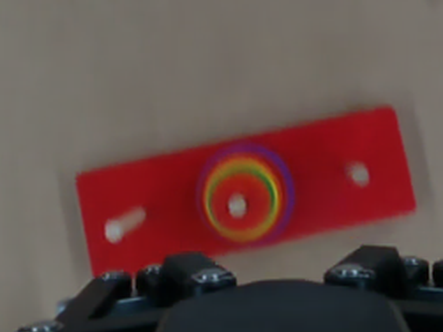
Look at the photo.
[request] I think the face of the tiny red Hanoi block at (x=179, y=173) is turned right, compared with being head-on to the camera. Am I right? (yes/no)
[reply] No
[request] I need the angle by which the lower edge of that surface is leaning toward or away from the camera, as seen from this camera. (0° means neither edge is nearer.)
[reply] Away by 4 deg
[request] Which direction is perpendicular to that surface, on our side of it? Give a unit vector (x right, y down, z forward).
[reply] (-0.09, 0.06, -0.99)
